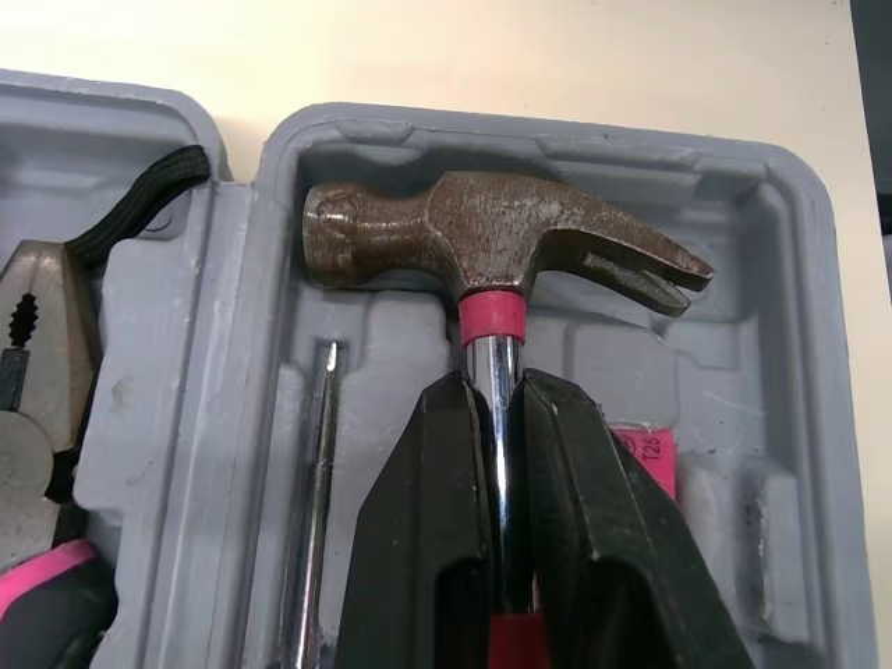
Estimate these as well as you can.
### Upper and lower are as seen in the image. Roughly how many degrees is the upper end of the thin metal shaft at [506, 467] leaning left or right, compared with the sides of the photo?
Left by 6°.

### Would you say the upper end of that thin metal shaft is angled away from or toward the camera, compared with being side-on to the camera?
Away.

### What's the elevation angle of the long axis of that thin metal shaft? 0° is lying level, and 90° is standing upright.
18°.

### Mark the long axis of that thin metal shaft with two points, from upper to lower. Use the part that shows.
[492, 336] and [521, 612]

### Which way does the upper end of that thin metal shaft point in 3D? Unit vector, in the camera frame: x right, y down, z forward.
[-0.06, -0.89, 0.46]

